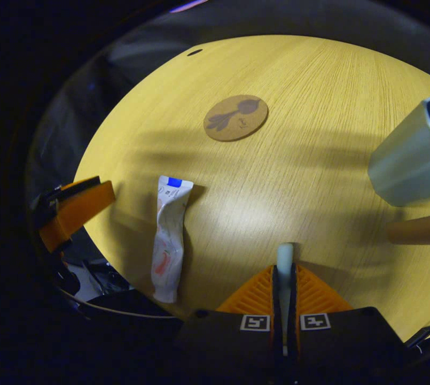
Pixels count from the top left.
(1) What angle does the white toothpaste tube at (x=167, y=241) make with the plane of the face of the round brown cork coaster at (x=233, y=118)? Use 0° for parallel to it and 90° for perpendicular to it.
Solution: 3 degrees
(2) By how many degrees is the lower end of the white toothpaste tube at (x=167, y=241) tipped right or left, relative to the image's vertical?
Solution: left by 4 degrees
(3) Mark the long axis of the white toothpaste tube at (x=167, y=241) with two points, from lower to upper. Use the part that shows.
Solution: (x=169, y=303) and (x=178, y=178)
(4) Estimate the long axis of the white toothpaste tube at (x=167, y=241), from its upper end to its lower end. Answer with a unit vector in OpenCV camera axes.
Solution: (-0.21, 0.98, -0.06)
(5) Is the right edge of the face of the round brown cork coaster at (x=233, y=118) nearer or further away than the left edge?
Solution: nearer
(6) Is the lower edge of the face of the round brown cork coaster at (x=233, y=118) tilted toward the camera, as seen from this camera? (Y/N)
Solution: Y
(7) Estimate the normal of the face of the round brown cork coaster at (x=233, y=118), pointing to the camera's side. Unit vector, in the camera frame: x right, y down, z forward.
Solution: (-0.44, -0.21, -0.88)
